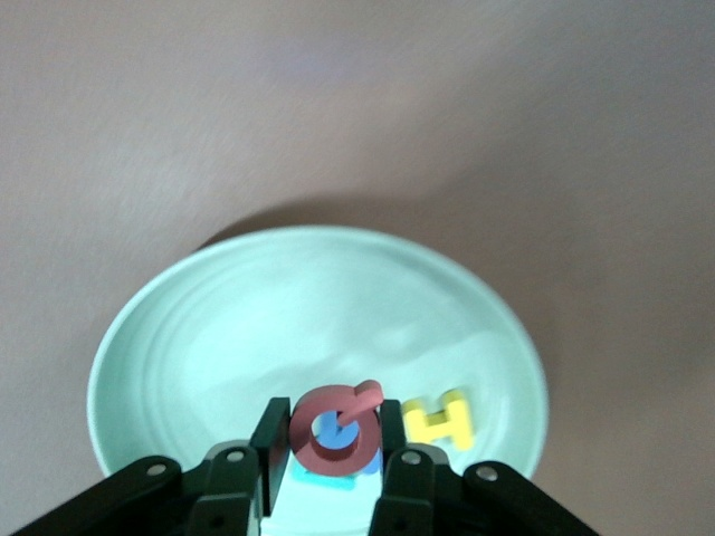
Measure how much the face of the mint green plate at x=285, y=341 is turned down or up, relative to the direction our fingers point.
18° down.
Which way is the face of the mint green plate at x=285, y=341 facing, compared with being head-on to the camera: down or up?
Down.
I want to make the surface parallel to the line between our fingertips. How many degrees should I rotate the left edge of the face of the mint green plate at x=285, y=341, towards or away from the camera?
Turn it 1° away from the camera.
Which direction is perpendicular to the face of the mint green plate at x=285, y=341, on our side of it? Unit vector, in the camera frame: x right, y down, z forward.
x=0.02, y=0.39, z=-0.92
